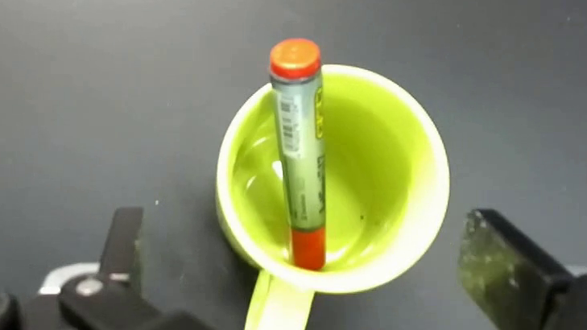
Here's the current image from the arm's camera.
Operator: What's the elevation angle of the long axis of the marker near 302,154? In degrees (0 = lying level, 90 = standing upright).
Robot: 53°
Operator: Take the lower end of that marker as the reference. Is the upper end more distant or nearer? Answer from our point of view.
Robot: nearer
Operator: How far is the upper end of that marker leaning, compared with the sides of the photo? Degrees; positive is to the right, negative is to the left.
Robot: -5
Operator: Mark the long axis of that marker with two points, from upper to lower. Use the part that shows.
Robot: 292,39 and 312,270
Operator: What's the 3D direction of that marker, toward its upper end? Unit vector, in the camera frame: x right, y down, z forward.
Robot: (-0.07, -0.68, -0.73)
